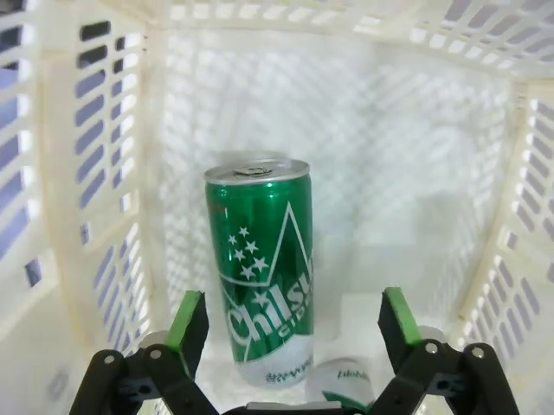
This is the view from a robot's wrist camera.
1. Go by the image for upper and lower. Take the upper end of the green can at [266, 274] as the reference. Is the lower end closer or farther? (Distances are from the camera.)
farther
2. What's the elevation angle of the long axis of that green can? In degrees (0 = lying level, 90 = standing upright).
4 deg
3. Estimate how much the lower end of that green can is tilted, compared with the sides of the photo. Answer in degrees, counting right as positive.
6
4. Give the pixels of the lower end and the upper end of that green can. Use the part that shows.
[279, 387] and [254, 160]
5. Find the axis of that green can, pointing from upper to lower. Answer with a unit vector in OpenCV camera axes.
[0.08, 0.96, 0.25]
